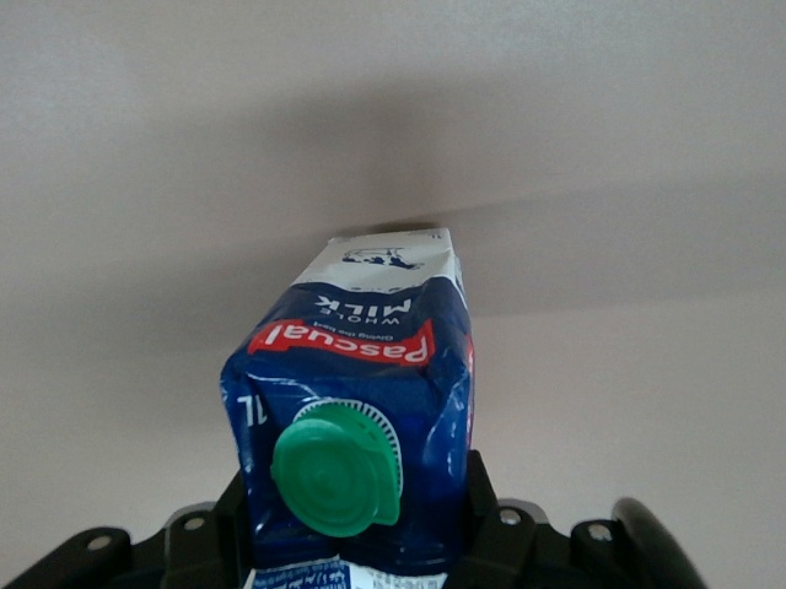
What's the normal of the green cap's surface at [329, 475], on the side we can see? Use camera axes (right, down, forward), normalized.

(-0.14, 0.25, -0.96)

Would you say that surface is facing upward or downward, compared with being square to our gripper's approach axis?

down

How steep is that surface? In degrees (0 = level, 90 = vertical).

13°

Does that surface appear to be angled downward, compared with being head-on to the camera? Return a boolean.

true

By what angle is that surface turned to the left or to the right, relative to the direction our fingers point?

left by 8°

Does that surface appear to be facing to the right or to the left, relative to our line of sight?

left

